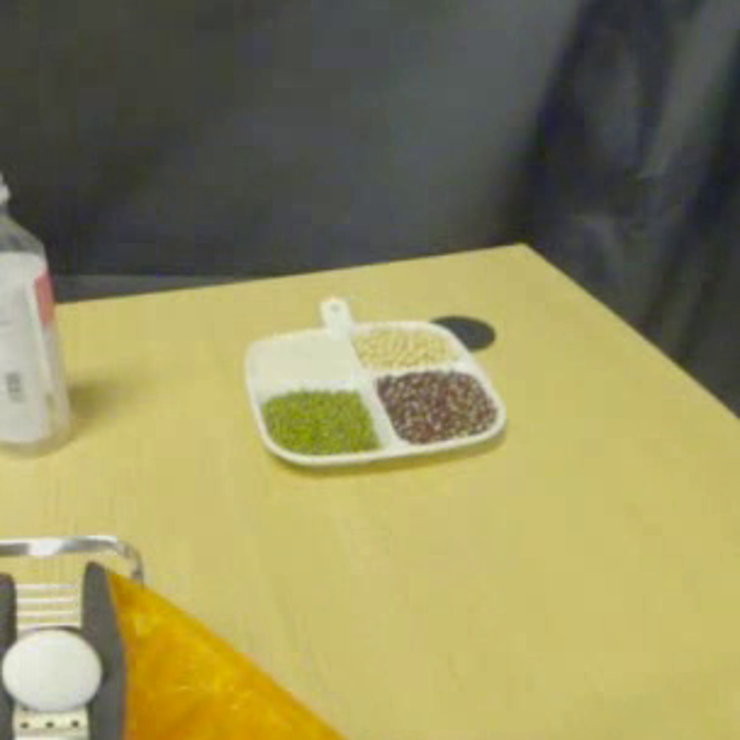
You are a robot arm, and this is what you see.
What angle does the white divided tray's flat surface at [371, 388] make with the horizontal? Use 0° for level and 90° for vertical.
0°
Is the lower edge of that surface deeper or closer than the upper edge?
closer
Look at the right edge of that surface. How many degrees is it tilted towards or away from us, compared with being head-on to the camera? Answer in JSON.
{"direction": "away", "degrees": 4}
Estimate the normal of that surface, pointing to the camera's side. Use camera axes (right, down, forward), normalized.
(0.04, -0.80, -0.60)
